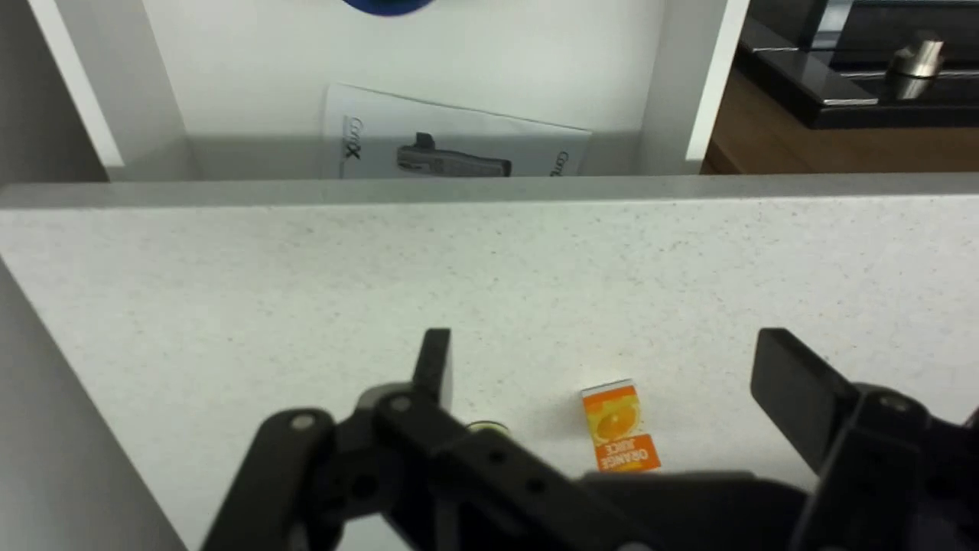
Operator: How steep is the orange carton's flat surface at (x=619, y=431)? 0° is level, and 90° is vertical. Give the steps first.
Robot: Normal (right, down, forward): (-0.30, -0.75, -0.59)
Up: (0.06, 0.63, -0.78)
Result: 89 degrees
